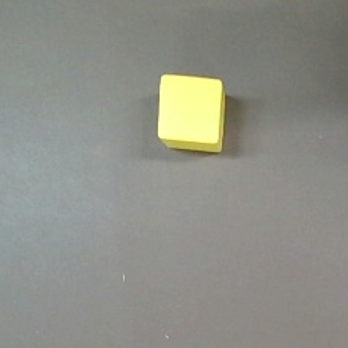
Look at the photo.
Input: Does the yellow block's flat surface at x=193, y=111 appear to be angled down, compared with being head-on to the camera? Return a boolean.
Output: False
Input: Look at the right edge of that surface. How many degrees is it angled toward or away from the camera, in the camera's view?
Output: 5° toward.
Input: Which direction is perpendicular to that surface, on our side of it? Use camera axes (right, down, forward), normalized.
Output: (-0.12, -0.14, -0.98)
